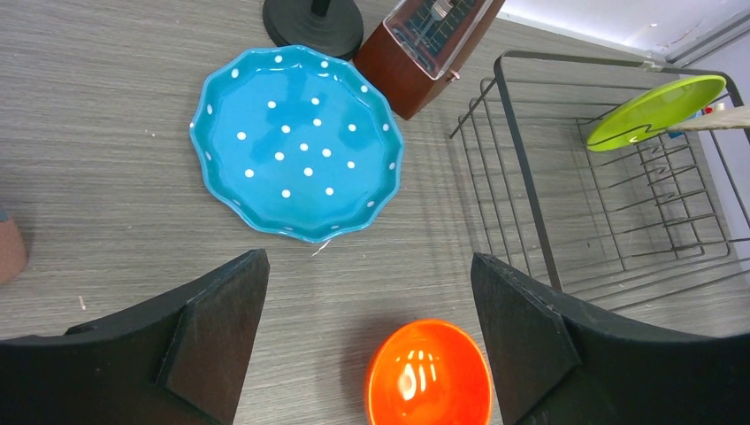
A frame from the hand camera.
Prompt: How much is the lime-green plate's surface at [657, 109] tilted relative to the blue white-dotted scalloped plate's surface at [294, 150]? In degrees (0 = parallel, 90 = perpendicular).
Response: 75°.

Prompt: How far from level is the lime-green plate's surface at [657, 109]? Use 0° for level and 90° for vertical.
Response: 75°.

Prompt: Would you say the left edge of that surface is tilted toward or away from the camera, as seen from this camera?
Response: Toward.

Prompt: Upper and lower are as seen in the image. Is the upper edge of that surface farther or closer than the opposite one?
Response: Closer.

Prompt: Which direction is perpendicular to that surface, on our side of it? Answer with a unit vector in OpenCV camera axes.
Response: (0.20, 0.86, -0.47)

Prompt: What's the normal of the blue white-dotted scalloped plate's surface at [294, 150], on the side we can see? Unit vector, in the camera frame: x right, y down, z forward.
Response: (0.35, -0.26, -0.90)

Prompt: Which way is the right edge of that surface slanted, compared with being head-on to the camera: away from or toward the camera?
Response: Away.

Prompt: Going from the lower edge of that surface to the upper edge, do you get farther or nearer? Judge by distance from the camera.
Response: Farther.

